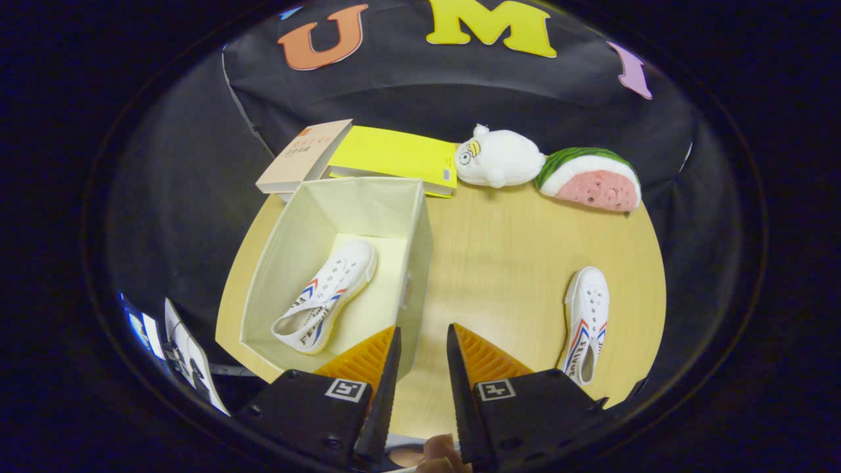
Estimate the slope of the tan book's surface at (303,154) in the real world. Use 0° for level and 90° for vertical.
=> 2 degrees.
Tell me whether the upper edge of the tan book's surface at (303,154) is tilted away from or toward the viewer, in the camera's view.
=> Away from the viewer.
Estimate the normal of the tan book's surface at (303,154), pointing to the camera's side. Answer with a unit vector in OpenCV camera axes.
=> x=-0.06, y=-0.47, z=-0.88
